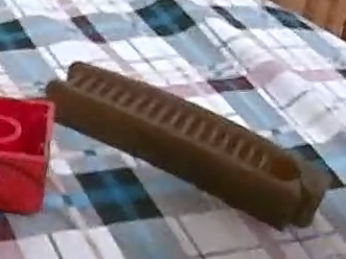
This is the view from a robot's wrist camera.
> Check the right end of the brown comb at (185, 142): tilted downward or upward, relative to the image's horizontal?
down
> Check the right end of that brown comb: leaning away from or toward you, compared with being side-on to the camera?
toward
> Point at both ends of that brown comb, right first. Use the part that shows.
(317, 211) and (48, 82)
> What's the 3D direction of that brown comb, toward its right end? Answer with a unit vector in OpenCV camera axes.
(0.90, 0.39, -0.21)
